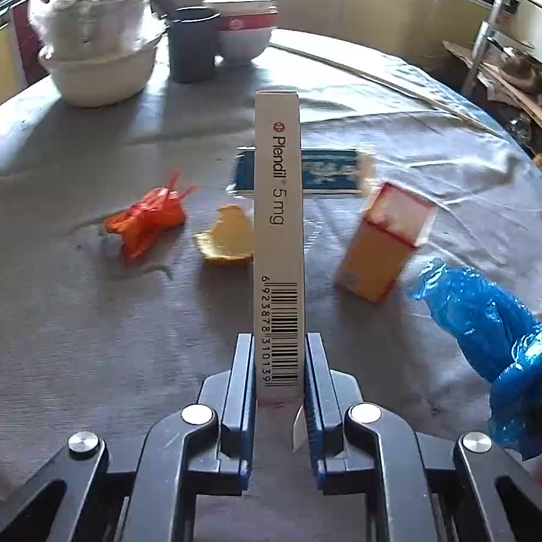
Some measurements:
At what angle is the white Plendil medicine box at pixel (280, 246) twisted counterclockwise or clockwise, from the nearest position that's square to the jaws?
CW by 1°.
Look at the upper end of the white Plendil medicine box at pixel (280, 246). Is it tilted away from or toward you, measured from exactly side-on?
Away.
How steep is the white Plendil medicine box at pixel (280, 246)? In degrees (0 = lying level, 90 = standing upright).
30°.
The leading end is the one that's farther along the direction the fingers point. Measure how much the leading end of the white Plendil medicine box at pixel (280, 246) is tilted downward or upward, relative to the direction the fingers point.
Up by 67°.
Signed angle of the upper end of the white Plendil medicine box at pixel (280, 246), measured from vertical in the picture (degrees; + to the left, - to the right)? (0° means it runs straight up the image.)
-1
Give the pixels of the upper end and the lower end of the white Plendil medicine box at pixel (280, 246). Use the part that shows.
(281, 89) and (278, 403)
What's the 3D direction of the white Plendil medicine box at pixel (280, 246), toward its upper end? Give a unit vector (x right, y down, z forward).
x=0.01, y=-1.00, z=0.08
